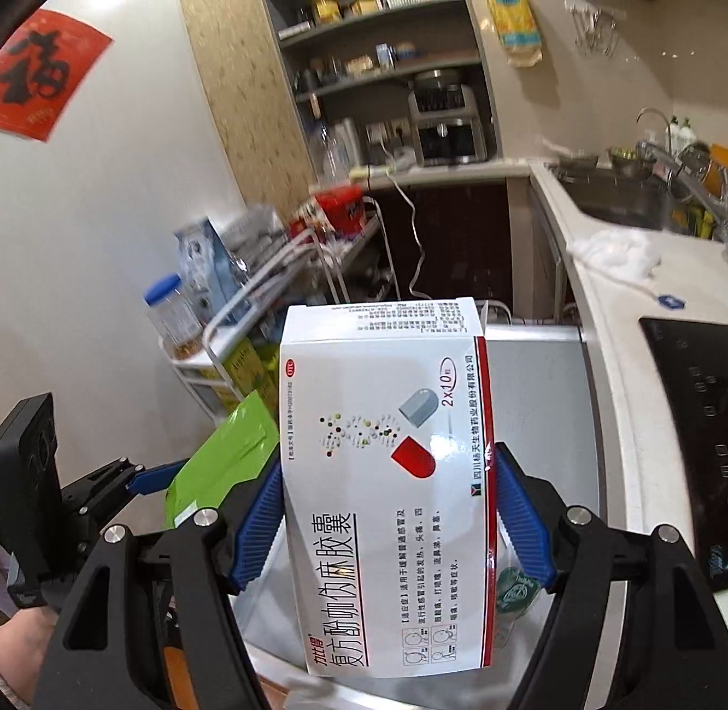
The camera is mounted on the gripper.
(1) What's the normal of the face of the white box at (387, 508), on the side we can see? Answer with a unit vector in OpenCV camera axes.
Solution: (-0.05, -0.23, -0.97)
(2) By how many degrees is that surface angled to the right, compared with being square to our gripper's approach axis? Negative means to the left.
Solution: 2
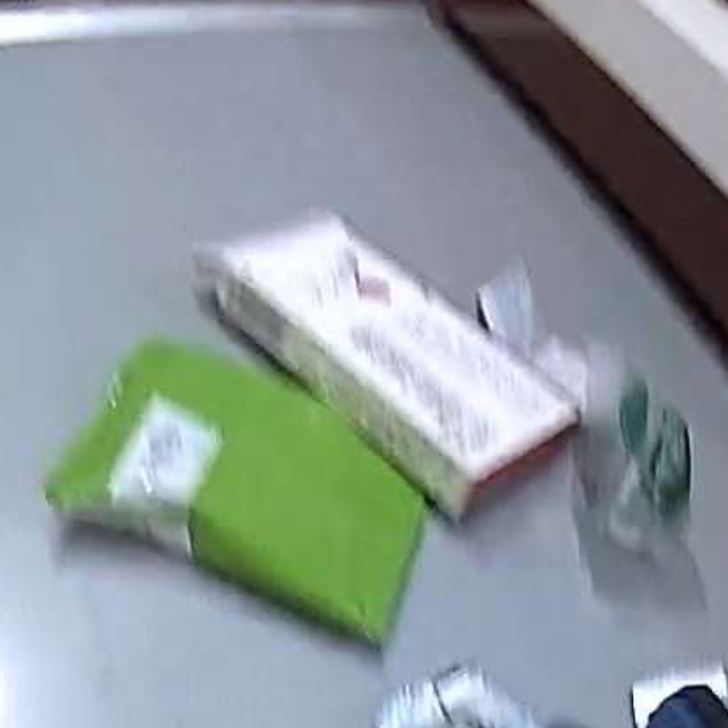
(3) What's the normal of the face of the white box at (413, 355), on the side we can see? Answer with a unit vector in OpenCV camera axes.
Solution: (0.28, -0.76, -0.59)
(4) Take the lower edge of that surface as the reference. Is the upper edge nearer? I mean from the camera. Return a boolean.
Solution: false
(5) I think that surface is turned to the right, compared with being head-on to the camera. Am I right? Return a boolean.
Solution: true
